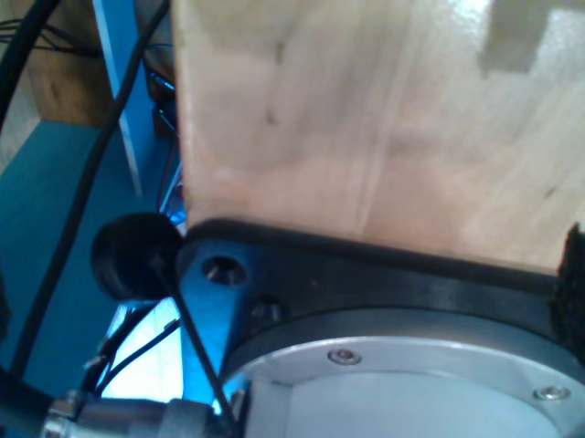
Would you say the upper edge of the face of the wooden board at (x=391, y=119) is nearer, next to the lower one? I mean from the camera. Yes.
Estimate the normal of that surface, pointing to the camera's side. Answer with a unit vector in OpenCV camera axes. (-0.13, 0.70, -0.71)
